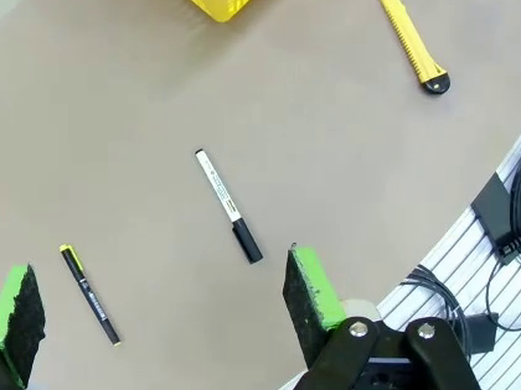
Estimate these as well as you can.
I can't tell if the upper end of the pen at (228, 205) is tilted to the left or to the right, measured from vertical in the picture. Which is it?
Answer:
Left.
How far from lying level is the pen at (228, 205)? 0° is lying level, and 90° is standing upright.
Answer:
2 degrees.
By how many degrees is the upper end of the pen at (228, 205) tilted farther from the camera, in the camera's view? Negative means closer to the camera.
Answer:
6
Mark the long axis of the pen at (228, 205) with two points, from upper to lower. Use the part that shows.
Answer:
(199, 150) and (257, 261)
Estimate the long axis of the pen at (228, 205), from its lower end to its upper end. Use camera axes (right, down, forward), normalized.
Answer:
[-0.47, -0.88, 0.08]
